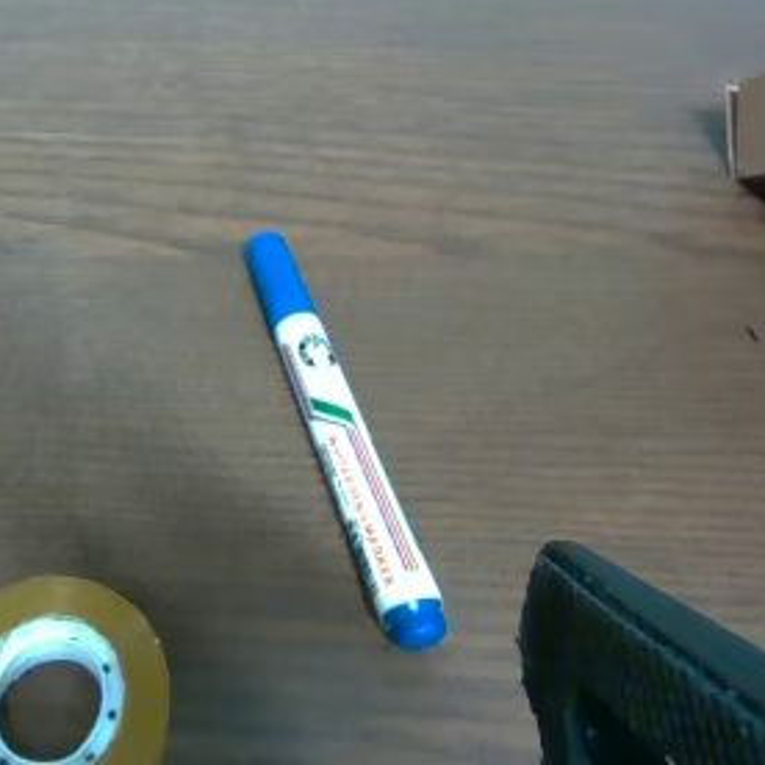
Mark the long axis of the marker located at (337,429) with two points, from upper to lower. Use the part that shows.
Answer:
(259,234) and (424,648)
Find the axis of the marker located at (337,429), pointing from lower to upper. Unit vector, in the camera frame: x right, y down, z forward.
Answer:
(-0.34, -0.78, 0.52)
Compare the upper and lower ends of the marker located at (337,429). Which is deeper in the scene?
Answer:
Upper
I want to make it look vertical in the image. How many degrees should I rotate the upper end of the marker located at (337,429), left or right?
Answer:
Turn it right by 22°
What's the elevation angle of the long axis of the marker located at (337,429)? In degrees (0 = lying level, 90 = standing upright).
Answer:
0°
